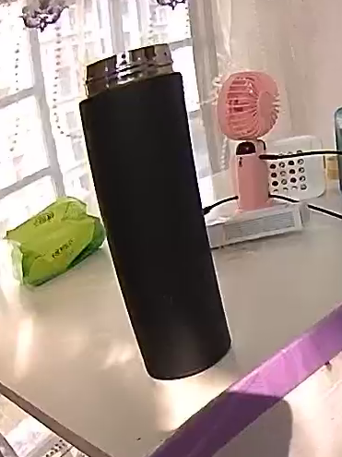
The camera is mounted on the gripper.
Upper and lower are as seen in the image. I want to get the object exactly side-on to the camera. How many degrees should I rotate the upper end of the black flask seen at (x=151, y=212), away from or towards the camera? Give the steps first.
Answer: Ends: upper (x=124, y=52); lower (x=193, y=373)
Axis, lower to upper (right, down, forward): (-0.25, -0.94, -0.23)
Result: turn it 12 degrees away from the camera
